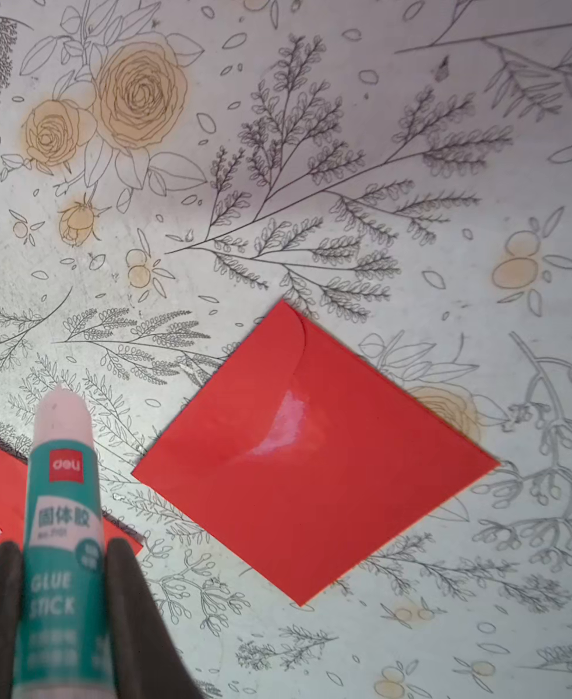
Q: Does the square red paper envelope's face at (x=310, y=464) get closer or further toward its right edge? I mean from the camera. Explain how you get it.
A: Normal (right, down, forward): x=0.21, y=0.30, z=-0.93
Result: further
